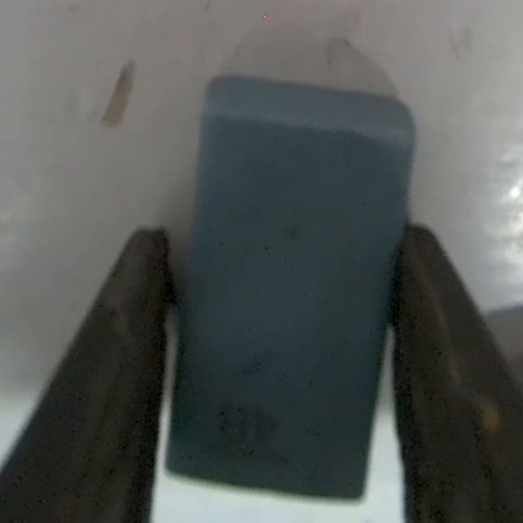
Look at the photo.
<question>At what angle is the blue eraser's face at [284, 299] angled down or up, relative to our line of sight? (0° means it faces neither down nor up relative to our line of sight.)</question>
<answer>Down by 31°.</answer>
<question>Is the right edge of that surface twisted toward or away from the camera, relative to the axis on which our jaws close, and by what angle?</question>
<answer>Away by 1°.</answer>
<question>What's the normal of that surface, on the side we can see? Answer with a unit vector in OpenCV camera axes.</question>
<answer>x=0.01, y=0.48, z=-0.88</answer>
